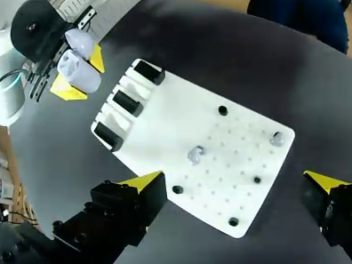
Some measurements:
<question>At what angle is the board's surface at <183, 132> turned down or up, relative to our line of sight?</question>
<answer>16 degrees up</answer>
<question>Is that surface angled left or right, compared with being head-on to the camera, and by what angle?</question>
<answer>19 degrees left</answer>
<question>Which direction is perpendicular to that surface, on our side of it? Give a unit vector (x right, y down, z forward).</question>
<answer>x=-0.35, y=-0.26, z=-0.90</answer>
